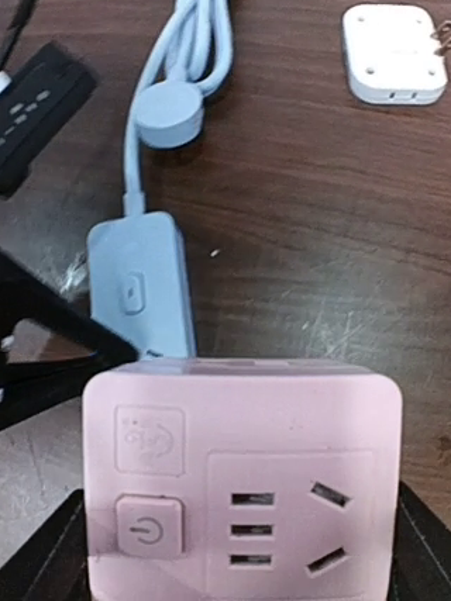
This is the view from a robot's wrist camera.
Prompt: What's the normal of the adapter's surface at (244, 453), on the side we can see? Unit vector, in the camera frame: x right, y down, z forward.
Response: (-0.03, -0.06, -1.00)

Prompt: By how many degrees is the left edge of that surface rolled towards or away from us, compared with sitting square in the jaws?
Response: 1° away from us.

